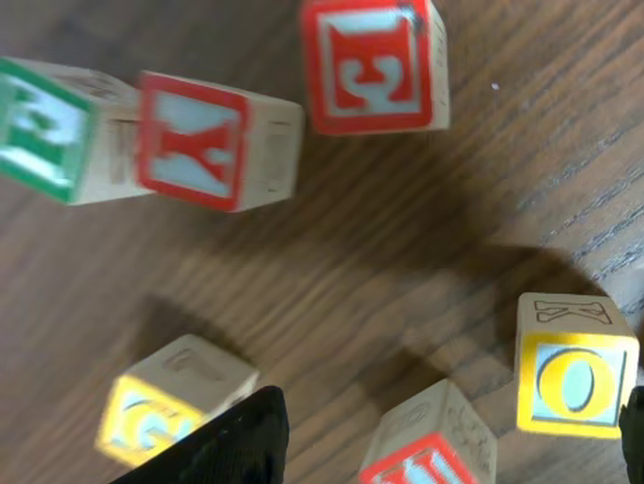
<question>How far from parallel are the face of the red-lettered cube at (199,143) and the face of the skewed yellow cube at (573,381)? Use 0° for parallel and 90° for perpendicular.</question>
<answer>4 degrees.</answer>
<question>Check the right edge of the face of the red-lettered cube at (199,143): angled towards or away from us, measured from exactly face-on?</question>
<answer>Towards.</answer>
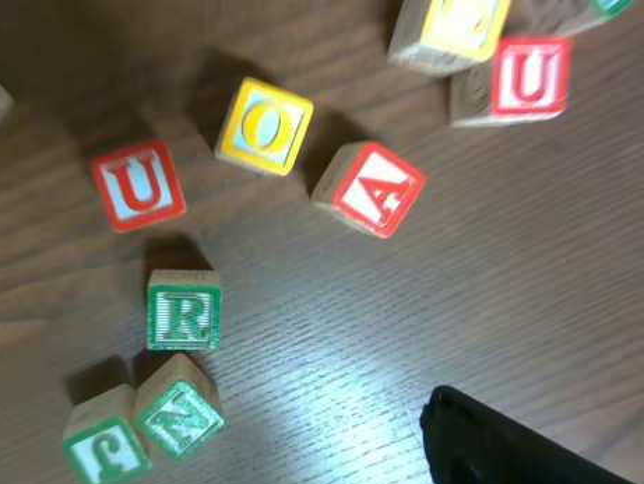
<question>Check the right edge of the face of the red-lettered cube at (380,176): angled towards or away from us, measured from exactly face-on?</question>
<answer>Away.</answer>
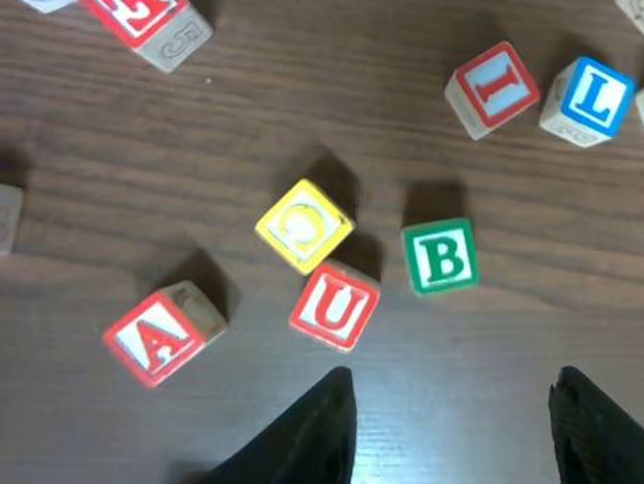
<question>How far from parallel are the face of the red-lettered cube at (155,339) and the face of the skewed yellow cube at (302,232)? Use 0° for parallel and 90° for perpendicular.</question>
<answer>3 degrees.</answer>
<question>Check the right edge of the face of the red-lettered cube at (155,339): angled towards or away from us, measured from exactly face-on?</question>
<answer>Towards.</answer>
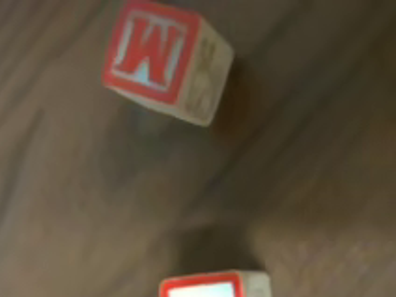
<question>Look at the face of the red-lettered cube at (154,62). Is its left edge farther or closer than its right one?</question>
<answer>Farther.</answer>
